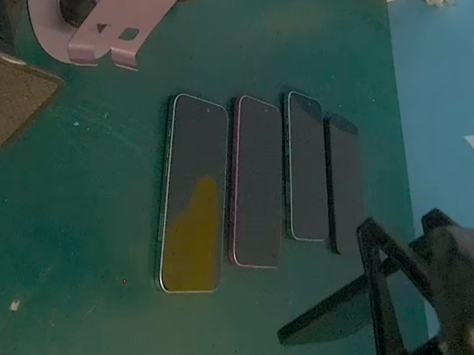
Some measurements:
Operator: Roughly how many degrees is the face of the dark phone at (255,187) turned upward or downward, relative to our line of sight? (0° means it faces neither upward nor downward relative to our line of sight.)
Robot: 3 deg upward
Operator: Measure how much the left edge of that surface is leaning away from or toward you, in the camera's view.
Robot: 54 deg toward me
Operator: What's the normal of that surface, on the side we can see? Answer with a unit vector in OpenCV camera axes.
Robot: [0.79, -0.04, -0.61]
